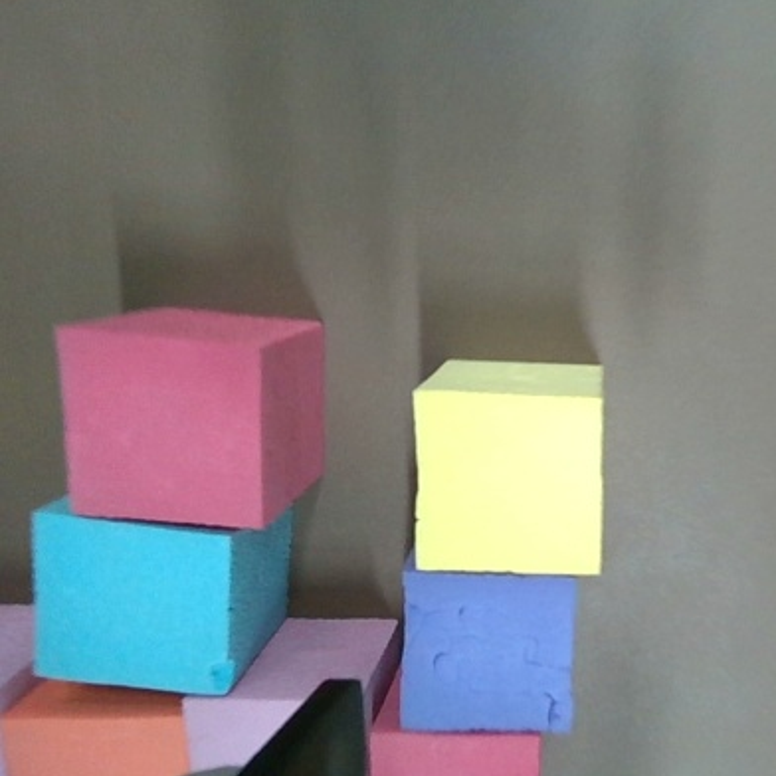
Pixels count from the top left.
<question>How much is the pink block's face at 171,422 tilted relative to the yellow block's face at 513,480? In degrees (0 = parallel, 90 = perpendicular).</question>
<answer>2°.</answer>
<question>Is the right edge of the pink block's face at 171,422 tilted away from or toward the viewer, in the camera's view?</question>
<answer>Toward the viewer.</answer>
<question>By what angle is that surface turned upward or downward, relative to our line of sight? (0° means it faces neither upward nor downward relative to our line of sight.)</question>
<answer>14° downward.</answer>
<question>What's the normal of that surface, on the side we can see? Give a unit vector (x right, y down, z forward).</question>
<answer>(-0.21, 0.18, -0.96)</answer>
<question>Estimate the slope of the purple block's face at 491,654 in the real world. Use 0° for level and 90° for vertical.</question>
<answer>7°.</answer>
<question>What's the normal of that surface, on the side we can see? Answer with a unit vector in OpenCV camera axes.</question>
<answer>(-0.22, 0.06, -0.97)</answer>
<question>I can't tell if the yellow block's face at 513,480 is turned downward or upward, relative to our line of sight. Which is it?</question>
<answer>Downward.</answer>
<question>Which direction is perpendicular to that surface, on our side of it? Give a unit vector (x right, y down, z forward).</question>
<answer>(-0.22, 0.14, -0.97)</answer>
